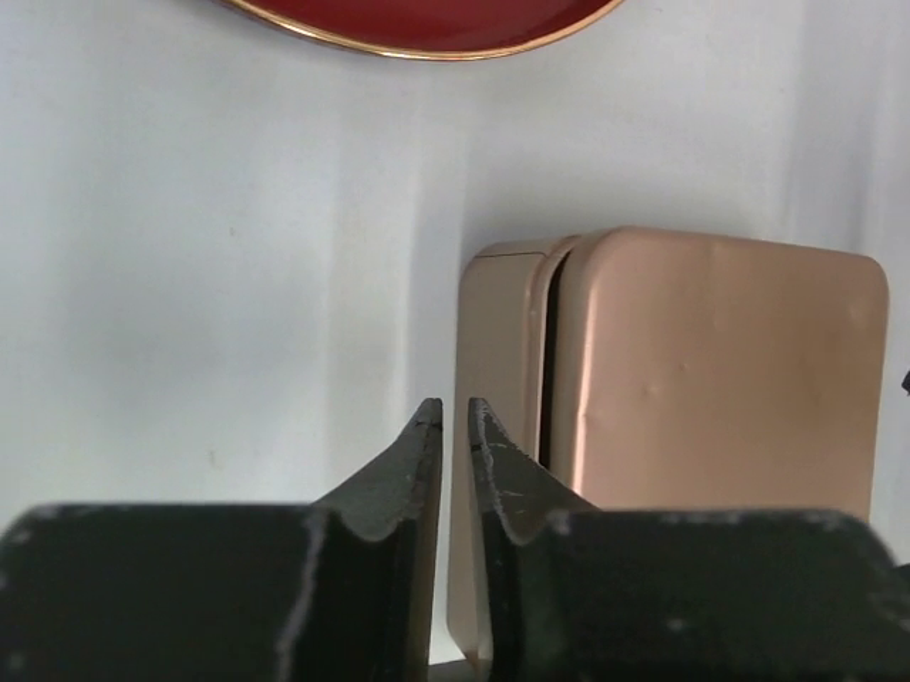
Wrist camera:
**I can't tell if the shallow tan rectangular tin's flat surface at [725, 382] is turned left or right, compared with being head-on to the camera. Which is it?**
Right

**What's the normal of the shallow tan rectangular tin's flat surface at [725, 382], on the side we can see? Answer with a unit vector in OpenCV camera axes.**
[0.38, 0.01, -0.92]

